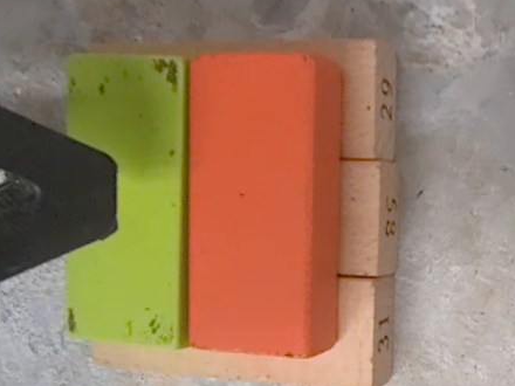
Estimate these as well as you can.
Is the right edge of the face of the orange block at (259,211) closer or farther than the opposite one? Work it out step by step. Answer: Normal (right, down, forward): (-0.48, 0.00, -0.88)
Result: Closer.
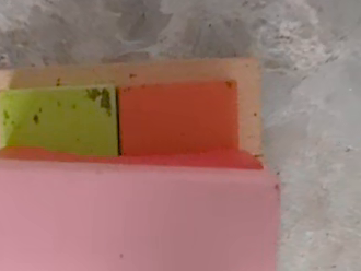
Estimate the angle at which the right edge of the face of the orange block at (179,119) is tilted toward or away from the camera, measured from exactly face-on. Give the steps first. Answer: Normal (right, down, forward): (0.04, -0.01, -1.00)
Result: 3 degrees away.
